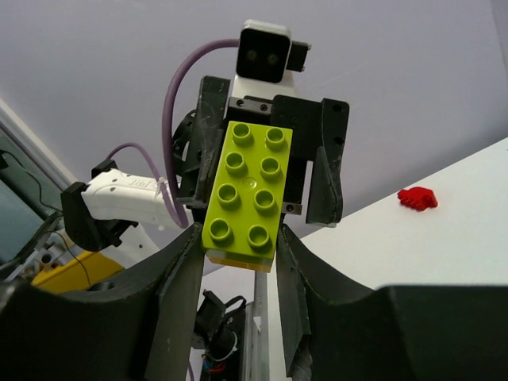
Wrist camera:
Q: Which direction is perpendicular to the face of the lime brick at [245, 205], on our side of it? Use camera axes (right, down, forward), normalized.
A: (0.07, -0.41, -0.91)
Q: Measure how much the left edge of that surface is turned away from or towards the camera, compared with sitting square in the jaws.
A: Towards by 4 degrees.
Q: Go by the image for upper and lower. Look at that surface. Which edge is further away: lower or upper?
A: Upper.
